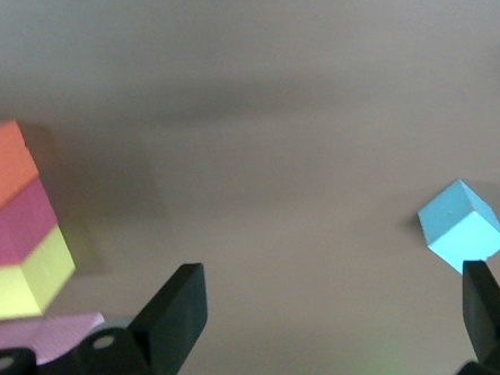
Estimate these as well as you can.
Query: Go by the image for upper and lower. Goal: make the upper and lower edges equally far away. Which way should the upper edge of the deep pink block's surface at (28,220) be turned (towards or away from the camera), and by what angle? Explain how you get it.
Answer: Normal (right, down, forward): x=0.98, y=-0.07, z=-0.19
Result: Turn it 3 deg towards the camera.
